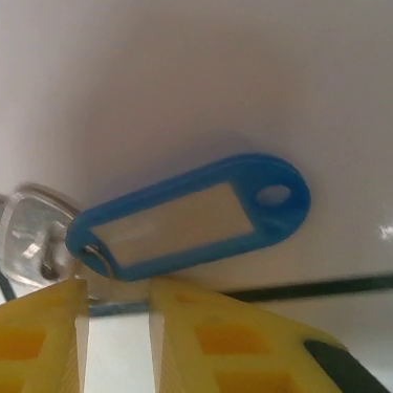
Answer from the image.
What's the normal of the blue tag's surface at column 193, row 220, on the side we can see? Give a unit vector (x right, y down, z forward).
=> x=-0.11, y=0.45, z=-0.89
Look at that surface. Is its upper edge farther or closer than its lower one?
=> closer
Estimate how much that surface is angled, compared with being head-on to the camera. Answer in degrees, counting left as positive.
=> 8
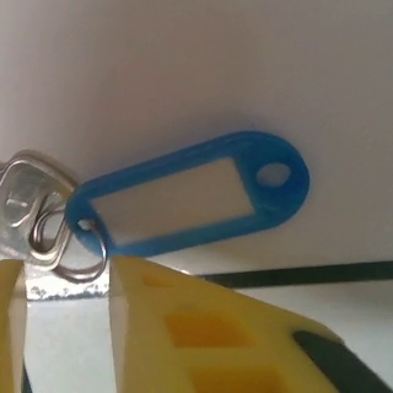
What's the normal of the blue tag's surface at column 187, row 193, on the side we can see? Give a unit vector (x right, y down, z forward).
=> x=-0.09, y=0.37, z=-0.92
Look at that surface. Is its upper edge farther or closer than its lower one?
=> closer
